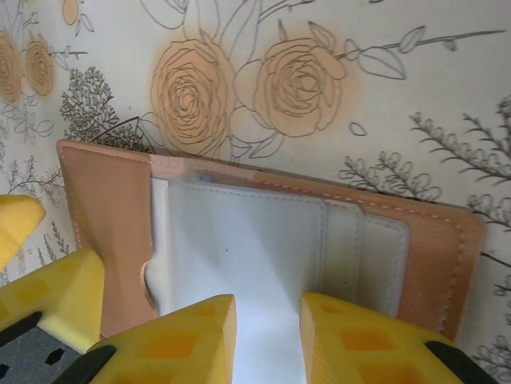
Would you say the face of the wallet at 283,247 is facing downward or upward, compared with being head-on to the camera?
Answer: Down.
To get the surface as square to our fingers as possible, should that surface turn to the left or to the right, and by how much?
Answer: Turn it right by 29°.
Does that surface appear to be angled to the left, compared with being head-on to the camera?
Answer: Yes.
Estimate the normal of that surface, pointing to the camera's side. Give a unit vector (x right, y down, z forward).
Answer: x=-0.50, y=0.26, z=-0.83
